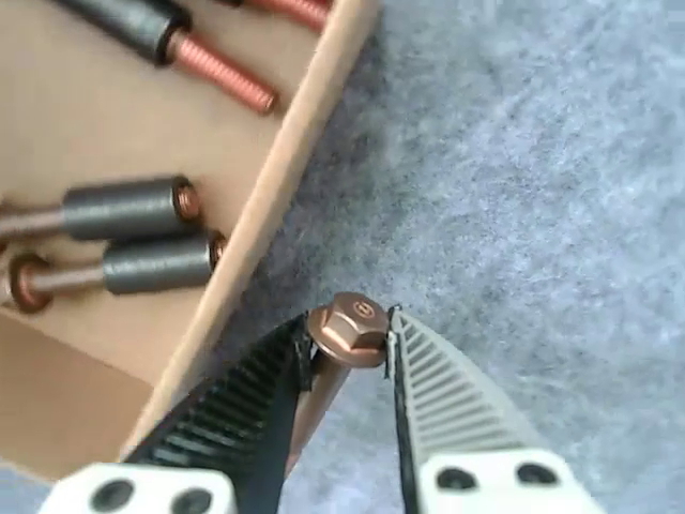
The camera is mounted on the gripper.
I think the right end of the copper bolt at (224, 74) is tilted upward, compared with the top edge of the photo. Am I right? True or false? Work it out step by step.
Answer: Ends: right (274, 106); left (170, 39)
Result: False.
